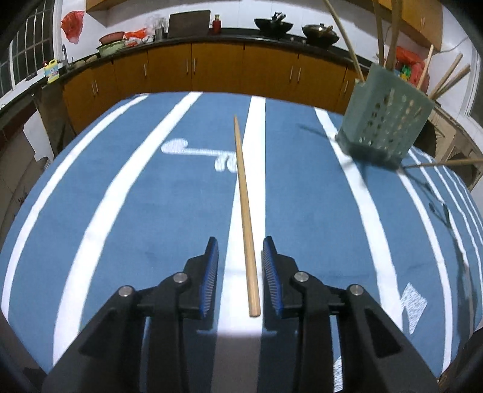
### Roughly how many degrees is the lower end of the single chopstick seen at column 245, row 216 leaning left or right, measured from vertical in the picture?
Right by 6°.

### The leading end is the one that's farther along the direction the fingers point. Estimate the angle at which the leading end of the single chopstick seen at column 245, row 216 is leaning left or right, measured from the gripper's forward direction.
Left by 5°.

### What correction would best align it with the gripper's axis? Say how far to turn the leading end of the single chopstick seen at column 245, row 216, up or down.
Turn it down by 34°.

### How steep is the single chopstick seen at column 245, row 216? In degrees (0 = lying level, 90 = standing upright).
0°.

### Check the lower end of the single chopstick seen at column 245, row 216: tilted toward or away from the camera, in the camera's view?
Toward.

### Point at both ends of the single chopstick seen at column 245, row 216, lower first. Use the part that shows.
column 255, row 317 and column 235, row 115

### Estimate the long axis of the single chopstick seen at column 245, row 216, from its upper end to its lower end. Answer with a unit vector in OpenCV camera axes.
x=0.07, y=0.76, z=-0.65

